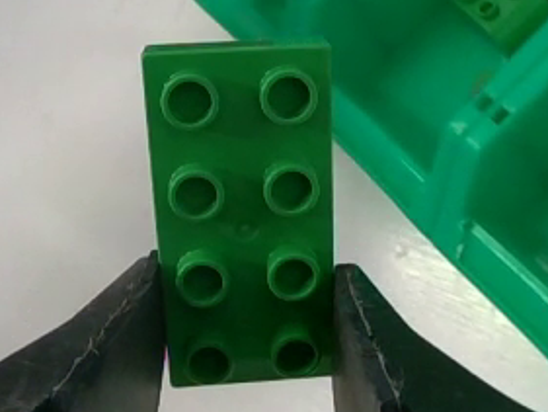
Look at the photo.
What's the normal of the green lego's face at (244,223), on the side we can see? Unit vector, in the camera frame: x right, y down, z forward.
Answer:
x=0.02, y=0.31, z=-0.95
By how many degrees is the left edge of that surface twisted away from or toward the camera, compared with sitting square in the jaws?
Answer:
2 deg toward the camera
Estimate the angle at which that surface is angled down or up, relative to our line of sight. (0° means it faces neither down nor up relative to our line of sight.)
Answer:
19 deg down
